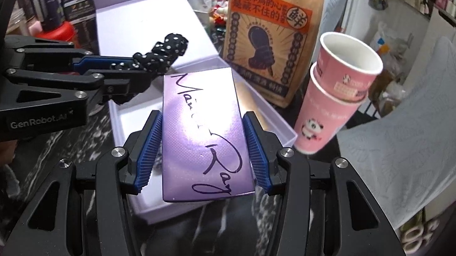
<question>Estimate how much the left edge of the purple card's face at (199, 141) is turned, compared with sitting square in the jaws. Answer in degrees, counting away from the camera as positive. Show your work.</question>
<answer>Normal (right, down, forward): (0.04, -0.38, -0.93)
Line between the fingertips: (0.99, -0.02, 0.13)
Result: 4</answer>
